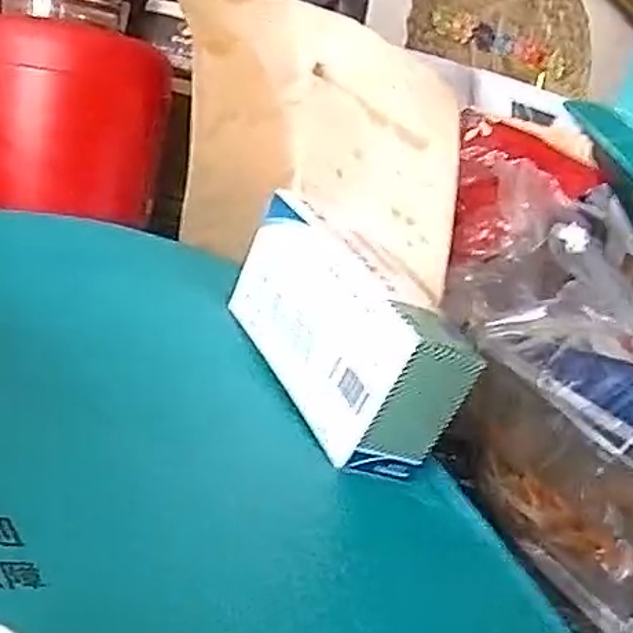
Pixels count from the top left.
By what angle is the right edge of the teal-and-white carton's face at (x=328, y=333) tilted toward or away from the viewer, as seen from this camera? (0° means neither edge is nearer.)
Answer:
52 degrees toward
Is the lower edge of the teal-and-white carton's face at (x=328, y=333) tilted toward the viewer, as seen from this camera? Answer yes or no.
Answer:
yes
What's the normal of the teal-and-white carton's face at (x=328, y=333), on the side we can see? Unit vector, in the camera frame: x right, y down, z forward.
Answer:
(-0.78, -0.17, -0.60)
